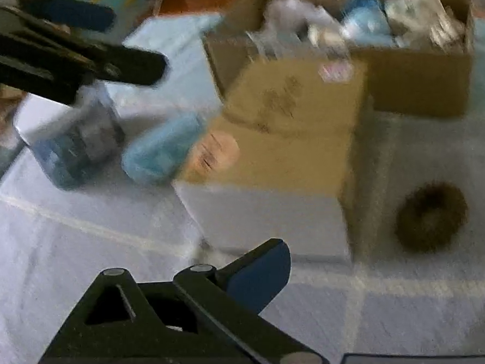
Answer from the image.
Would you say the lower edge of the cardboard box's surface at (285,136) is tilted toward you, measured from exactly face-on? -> Yep
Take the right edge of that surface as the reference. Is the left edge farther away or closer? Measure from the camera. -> Farther away
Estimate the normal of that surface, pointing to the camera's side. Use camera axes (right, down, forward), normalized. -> (-0.27, -0.67, -0.69)
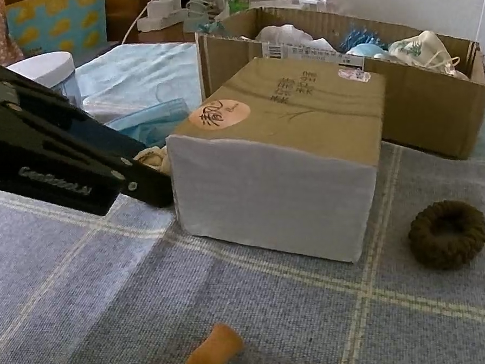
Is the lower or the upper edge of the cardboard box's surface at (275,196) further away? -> Lower
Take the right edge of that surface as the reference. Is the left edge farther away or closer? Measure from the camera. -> Farther away
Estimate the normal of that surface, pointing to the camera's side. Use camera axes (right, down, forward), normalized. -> (-0.32, 0.49, -0.81)
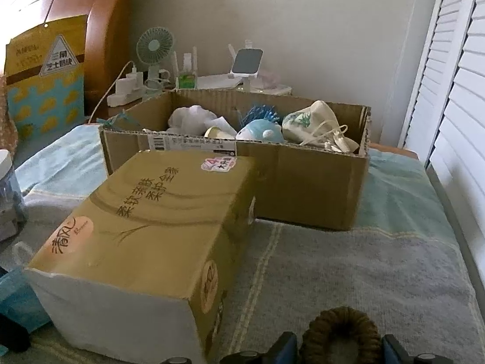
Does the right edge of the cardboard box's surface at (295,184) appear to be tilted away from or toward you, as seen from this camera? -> Toward
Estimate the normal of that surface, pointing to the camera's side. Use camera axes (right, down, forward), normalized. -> (-0.32, 0.47, -0.83)
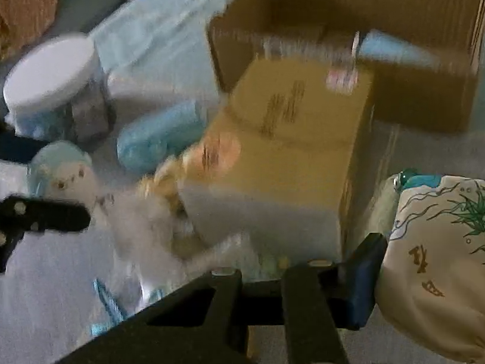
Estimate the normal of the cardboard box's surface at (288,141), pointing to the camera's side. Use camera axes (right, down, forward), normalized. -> (-0.17, -0.66, -0.73)
